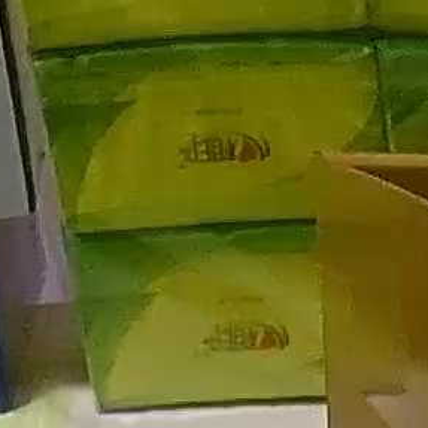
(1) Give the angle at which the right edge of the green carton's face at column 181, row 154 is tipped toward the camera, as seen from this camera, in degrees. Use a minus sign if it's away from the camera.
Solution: -2
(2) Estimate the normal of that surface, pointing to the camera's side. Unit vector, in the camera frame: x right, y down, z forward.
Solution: x=0.06, y=0.12, z=-0.99
